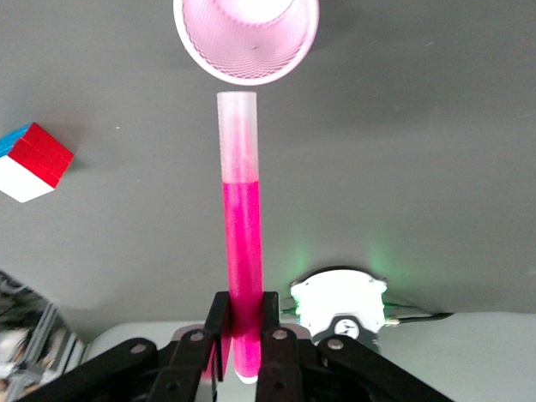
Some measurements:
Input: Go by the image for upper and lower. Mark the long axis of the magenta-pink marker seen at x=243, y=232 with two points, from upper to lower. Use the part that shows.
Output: x=239, y=92 and x=247, y=383
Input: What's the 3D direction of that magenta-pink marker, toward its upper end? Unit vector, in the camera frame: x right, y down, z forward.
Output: (-0.01, -0.98, -0.20)
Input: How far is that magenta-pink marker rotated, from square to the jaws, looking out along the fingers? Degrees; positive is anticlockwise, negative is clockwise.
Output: 0
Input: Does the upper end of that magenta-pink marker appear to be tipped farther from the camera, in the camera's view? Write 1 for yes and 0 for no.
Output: 0
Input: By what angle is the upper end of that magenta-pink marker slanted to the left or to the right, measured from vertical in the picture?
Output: to the left by 2°
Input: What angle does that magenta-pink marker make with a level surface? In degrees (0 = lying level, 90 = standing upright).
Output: 37°
